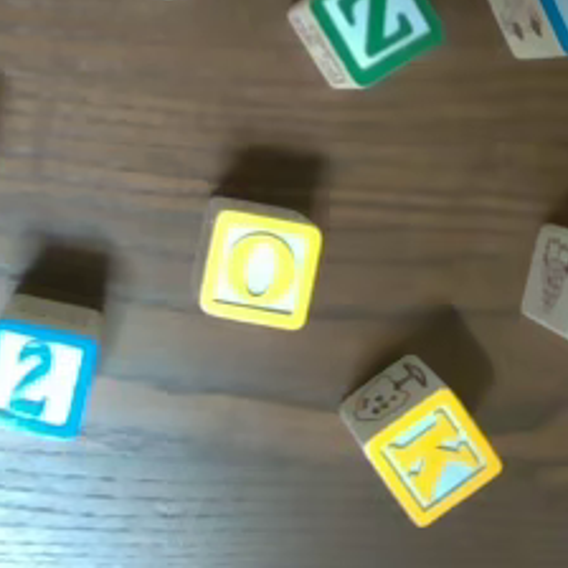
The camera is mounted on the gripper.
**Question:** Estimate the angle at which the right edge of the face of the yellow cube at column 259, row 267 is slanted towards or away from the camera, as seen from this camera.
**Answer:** 7 degrees away

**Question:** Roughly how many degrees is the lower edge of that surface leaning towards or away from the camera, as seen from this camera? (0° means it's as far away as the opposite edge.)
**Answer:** 13 degrees away

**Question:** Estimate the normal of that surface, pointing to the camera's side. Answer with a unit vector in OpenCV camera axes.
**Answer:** x=0.15, y=0.24, z=-0.96

